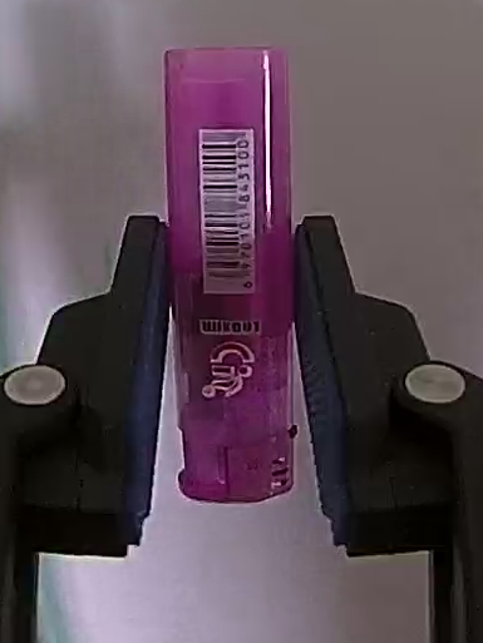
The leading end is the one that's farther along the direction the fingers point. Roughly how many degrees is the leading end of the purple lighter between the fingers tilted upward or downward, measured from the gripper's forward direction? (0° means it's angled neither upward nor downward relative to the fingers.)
73 degrees upward
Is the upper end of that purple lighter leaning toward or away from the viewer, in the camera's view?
Toward the viewer
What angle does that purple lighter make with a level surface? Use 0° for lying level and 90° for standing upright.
18 degrees
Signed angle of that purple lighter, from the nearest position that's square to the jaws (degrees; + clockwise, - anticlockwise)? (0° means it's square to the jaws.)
-1
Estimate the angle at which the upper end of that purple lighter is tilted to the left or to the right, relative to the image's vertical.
1 degree to the left
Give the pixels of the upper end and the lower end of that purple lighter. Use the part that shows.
(227, 48) and (234, 502)
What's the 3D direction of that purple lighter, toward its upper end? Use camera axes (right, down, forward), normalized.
x=-0.01, y=-0.94, z=-0.33
